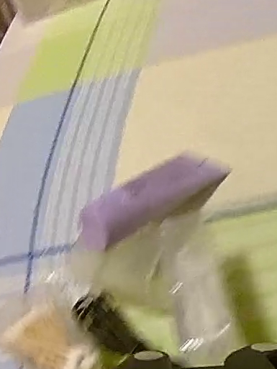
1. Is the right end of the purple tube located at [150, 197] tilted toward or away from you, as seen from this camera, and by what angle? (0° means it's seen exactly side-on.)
41 degrees away
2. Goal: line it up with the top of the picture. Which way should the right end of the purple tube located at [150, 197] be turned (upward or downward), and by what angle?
turn it 27 degrees down
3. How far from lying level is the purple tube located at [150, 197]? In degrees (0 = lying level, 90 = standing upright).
34 degrees
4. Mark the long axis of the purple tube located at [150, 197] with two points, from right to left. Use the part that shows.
[225, 160] and [77, 235]
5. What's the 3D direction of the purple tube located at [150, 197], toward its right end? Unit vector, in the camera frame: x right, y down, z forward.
[0.71, -0.31, 0.63]
